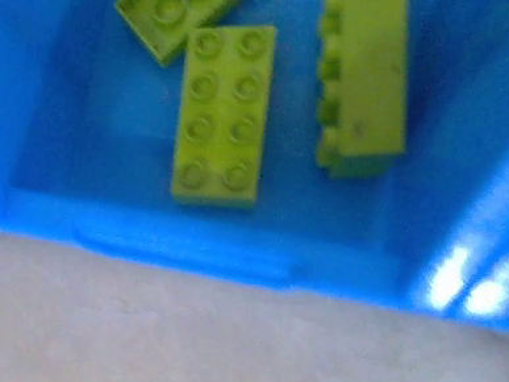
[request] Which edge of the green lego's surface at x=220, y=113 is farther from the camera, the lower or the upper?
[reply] The upper edge
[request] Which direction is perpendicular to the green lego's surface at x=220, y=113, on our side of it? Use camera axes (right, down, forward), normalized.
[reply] (-0.02, -0.21, -0.98)
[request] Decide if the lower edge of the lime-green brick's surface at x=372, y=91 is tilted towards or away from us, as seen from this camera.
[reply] Towards us
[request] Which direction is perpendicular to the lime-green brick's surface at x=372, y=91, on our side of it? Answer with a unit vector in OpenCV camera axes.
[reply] (-0.07, -0.22, -0.97)
